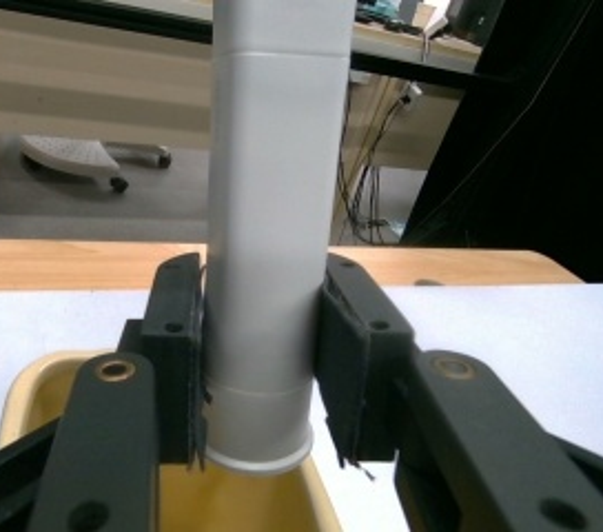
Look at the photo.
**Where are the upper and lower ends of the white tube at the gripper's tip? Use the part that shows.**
(279,0) and (253,472)

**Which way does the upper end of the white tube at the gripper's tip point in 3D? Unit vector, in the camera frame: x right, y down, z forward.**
x=0.07, y=-0.96, z=-0.25

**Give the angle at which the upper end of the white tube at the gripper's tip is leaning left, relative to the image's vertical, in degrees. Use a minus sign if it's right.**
-3

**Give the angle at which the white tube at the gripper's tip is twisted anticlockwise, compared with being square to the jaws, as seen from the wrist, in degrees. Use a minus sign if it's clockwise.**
-1

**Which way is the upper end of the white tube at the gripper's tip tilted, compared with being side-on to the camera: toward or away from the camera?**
toward the camera

